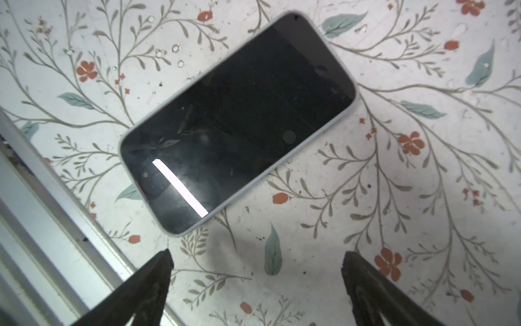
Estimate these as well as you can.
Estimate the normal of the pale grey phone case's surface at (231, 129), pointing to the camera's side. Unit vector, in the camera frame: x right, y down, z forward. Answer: (-0.06, 0.00, -1.00)
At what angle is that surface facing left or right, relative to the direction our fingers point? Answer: left by 5 deg
